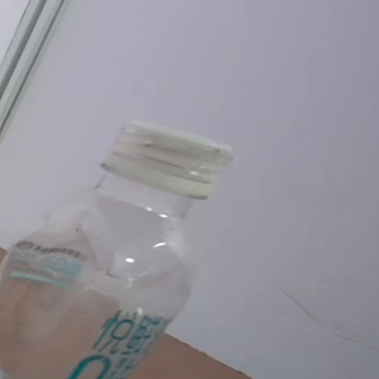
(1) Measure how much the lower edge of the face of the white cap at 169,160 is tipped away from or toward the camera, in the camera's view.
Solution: 2 deg away from the camera
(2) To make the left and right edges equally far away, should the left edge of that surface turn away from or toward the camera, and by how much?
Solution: turn it 4 deg toward the camera
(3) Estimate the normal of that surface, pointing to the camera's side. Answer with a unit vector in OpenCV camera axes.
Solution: (-0.04, 0.07, -1.00)
